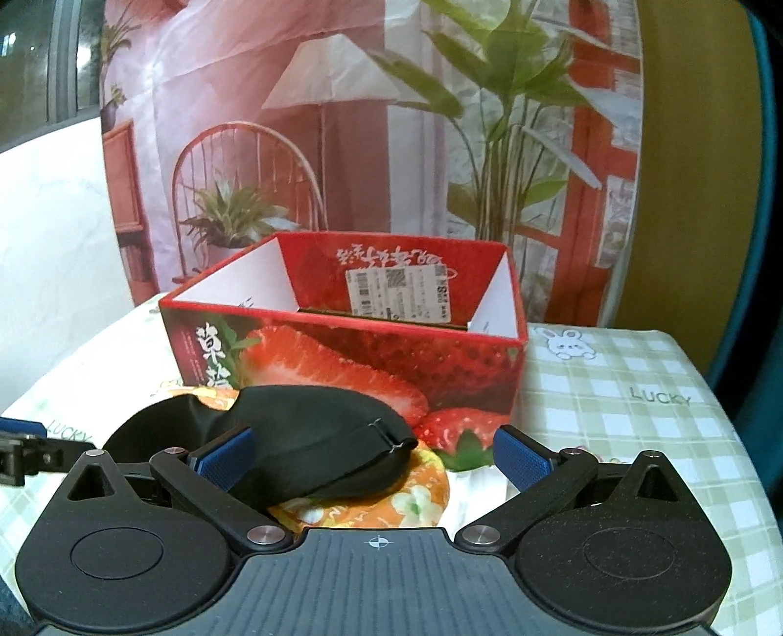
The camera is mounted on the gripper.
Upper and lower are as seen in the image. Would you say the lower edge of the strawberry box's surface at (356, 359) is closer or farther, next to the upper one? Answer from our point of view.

Farther

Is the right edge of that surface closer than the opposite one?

Yes

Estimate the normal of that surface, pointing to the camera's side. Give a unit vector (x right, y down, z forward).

x=-0.25, y=0.43, z=-0.87

